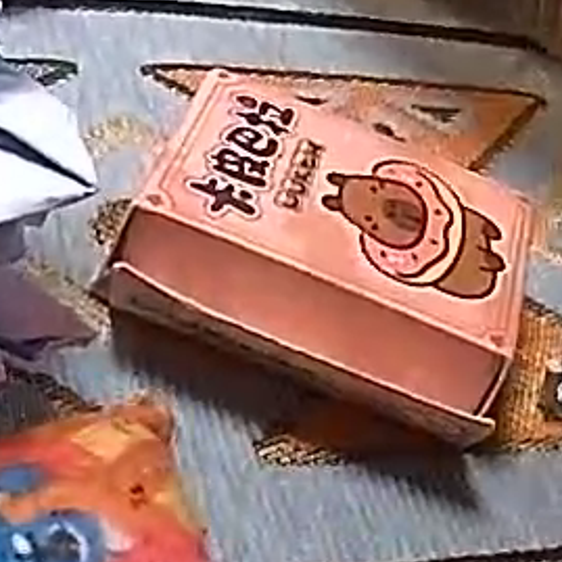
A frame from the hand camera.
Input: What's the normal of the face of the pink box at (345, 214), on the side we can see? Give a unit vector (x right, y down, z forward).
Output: x=0.29, y=-0.70, z=-0.65
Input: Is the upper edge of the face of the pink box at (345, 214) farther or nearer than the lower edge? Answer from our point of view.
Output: farther
